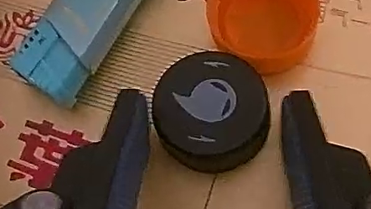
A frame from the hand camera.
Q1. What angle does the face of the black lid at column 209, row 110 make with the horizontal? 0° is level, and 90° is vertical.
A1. 5 degrees.

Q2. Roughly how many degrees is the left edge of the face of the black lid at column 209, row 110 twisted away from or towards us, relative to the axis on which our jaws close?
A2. 6 degrees away.

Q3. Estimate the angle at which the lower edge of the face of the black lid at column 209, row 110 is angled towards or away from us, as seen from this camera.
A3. 19 degrees towards.

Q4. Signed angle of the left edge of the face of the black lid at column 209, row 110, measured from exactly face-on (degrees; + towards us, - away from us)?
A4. -7

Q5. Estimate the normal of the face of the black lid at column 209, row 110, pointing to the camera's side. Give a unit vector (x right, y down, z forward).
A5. x=-0.16, y=-0.33, z=-0.93

